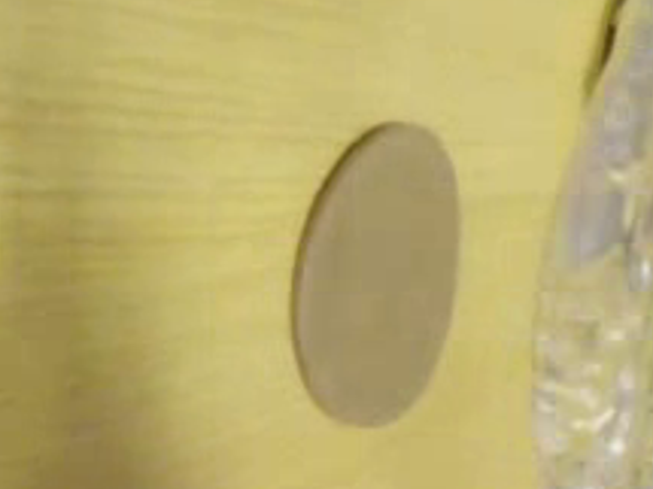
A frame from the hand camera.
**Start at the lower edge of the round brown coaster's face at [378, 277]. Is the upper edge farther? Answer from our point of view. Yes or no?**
No

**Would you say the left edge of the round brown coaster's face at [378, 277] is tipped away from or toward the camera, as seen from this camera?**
Toward the camera

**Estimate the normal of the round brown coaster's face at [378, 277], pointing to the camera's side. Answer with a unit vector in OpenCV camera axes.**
(0.80, 0.14, -0.59)

